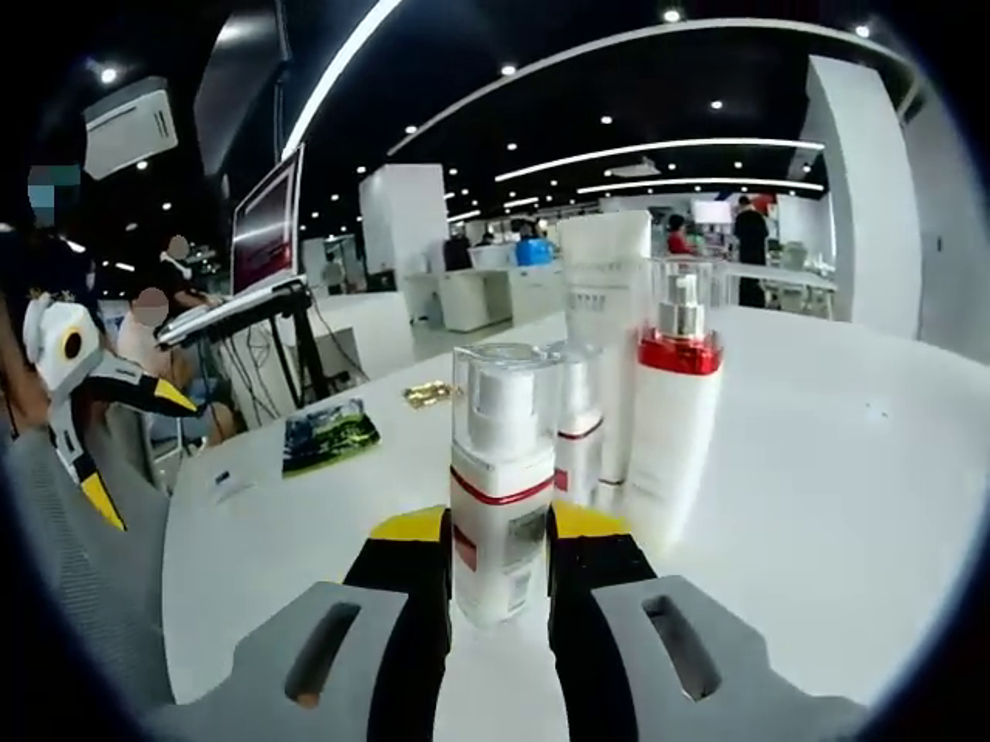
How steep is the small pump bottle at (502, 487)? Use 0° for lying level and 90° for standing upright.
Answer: 75°
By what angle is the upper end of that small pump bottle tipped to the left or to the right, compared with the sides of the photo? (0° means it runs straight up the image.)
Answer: 4° to the right
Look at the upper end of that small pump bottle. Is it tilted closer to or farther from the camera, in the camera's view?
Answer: Closer to the camera
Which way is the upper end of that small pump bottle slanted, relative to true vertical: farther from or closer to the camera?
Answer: Farther from the camera
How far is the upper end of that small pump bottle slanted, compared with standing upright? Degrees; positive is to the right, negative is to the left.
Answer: 11
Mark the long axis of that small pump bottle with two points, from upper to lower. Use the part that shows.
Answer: (512, 344) and (491, 627)
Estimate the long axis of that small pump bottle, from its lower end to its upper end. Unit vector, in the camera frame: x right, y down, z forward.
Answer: (0.05, -0.98, -0.18)
